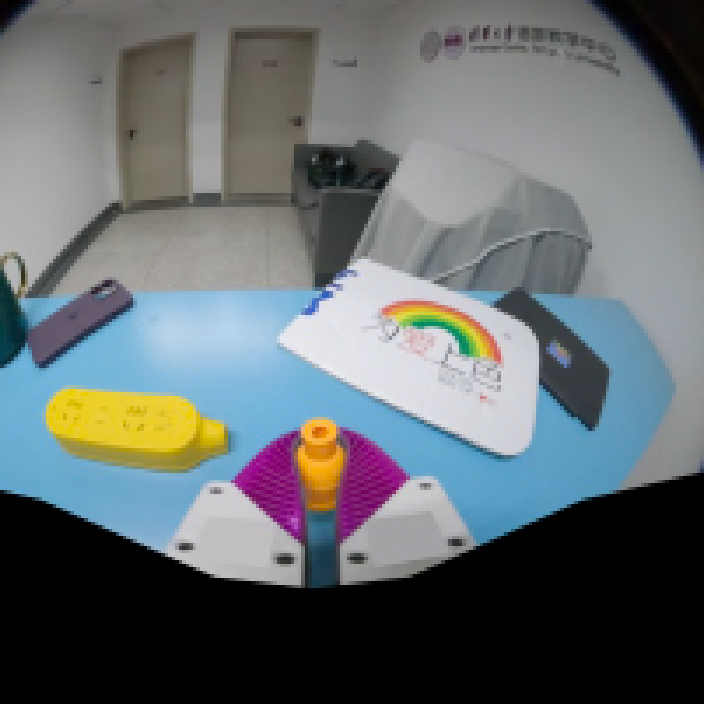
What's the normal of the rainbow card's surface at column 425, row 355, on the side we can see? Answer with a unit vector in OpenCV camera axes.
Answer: (0.11, -0.70, -0.71)
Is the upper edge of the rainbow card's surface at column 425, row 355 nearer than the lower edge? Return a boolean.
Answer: False
